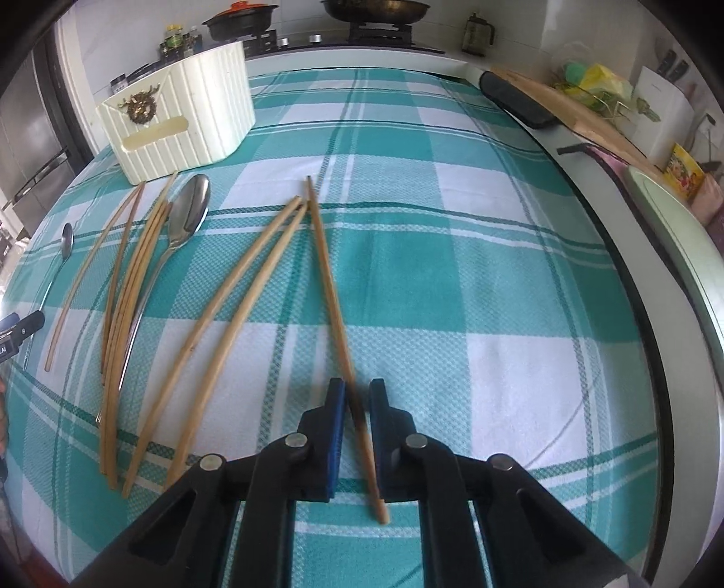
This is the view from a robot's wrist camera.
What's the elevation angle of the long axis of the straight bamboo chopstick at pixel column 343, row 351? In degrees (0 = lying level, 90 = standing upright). 0°.
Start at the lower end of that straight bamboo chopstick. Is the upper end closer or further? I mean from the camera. Further.
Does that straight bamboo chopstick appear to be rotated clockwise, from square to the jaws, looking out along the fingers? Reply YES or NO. NO
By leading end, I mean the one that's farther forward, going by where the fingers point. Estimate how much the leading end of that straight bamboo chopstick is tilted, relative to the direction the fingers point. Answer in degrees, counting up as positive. 47
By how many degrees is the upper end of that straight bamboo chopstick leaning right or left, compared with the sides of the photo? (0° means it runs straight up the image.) Left by 12°.
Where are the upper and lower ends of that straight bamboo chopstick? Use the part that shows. column 308, row 176 and column 384, row 524
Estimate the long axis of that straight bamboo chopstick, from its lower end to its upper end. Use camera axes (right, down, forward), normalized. [-0.22, -0.83, 0.52]
